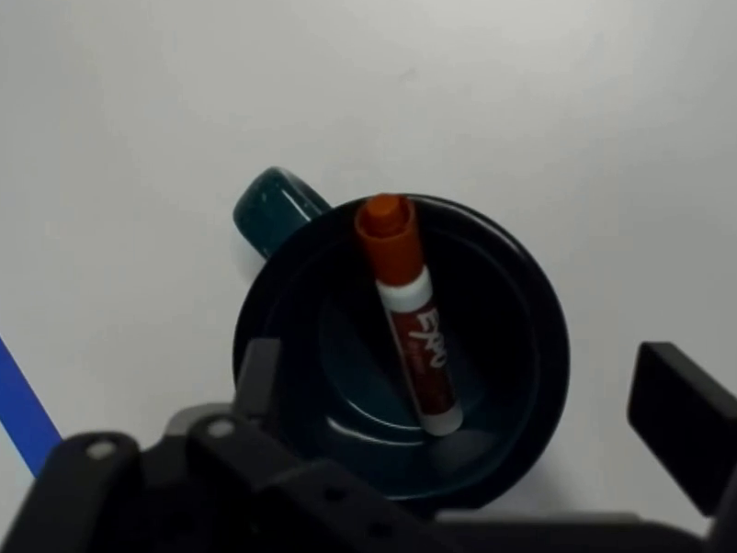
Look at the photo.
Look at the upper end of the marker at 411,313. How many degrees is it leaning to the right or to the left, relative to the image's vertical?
16 degrees left

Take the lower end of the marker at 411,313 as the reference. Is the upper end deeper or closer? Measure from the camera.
closer

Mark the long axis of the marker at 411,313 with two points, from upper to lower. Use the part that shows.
378,195 and 444,435

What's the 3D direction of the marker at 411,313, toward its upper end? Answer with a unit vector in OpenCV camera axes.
[-0.22, -0.69, -0.69]

